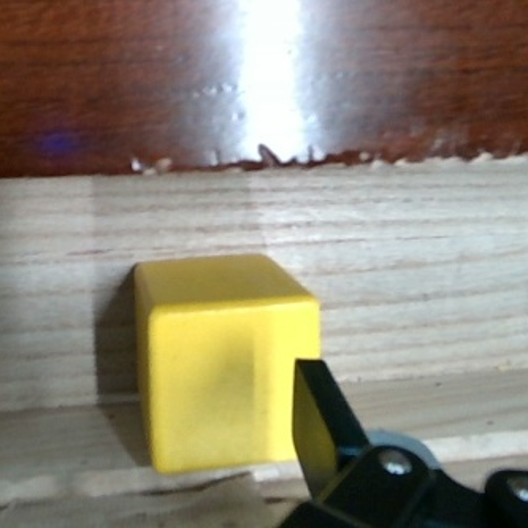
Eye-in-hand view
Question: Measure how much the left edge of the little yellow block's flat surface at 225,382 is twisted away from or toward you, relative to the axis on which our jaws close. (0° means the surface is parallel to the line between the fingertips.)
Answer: Toward by 6°

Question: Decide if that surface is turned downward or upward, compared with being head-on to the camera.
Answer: Down

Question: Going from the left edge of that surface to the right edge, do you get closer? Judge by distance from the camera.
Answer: No

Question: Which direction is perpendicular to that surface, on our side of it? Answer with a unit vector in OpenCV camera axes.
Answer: [0.27, 0.23, -0.93]

